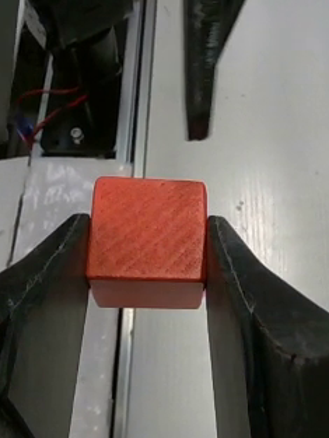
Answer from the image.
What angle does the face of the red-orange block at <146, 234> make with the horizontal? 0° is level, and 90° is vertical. 4°
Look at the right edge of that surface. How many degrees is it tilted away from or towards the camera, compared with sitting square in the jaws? away by 2°
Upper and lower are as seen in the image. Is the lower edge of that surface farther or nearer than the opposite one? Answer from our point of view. nearer
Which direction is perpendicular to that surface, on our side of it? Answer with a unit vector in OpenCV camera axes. (0.02, -0.41, -0.91)
